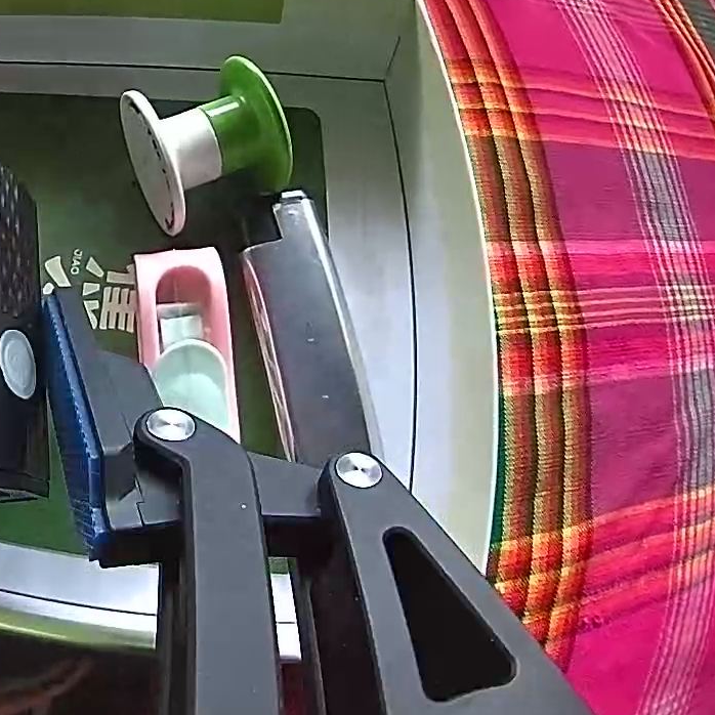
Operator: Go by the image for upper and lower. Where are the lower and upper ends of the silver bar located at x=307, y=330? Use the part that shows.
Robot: x=326, y=465 and x=277, y=195
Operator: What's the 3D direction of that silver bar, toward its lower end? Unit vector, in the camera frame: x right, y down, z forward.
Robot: (0.23, 0.95, -0.20)
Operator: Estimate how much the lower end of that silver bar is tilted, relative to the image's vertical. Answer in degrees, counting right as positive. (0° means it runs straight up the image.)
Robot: 10
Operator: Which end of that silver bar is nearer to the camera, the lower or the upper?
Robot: Lower.
